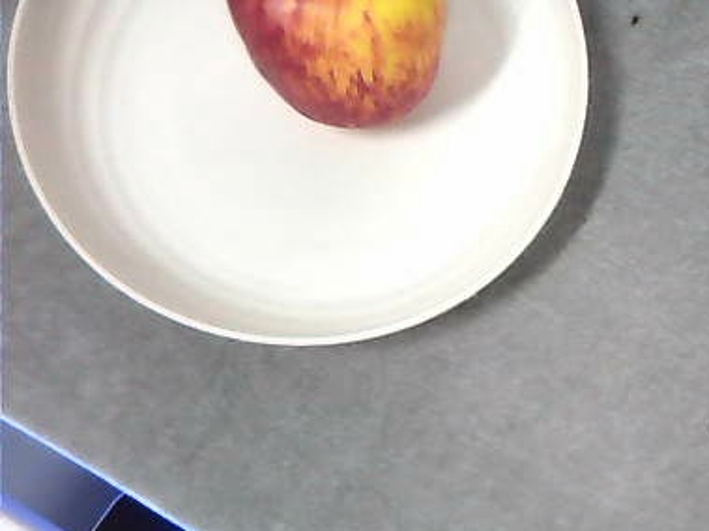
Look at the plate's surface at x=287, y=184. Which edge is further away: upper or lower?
Upper.
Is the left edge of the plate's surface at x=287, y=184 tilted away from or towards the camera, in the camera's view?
Away.
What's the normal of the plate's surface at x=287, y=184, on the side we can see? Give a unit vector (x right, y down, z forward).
[-0.19, -0.32, -0.93]
